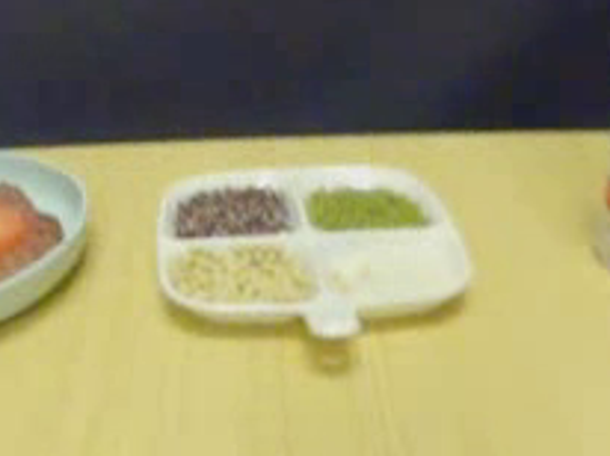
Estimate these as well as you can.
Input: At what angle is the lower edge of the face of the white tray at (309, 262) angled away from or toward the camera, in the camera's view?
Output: 58 degrees toward the camera
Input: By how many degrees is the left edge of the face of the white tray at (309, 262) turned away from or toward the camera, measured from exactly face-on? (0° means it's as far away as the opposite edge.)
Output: 0 degrees
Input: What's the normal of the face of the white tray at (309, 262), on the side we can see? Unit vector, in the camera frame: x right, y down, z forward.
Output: (0.00, -0.87, -0.49)
